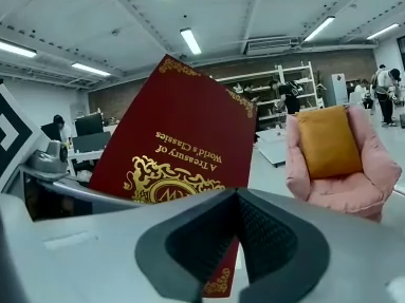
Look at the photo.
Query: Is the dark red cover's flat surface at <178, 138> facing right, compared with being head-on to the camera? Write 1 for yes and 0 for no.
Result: 1
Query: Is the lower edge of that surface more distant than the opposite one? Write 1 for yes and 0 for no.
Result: 0
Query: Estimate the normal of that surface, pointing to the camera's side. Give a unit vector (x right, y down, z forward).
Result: [0.33, -0.16, -0.93]
